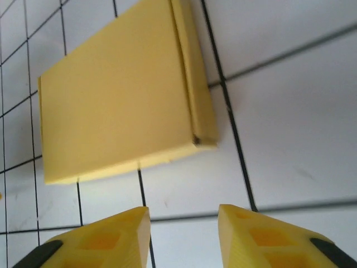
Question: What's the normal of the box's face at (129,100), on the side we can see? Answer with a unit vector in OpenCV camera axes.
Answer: [-0.52, -0.09, -0.85]

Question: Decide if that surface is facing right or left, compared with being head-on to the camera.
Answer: Left.

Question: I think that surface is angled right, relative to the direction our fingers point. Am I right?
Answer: No.

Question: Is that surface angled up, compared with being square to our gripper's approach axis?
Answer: Yes.

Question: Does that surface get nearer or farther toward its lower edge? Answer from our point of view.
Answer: Nearer.

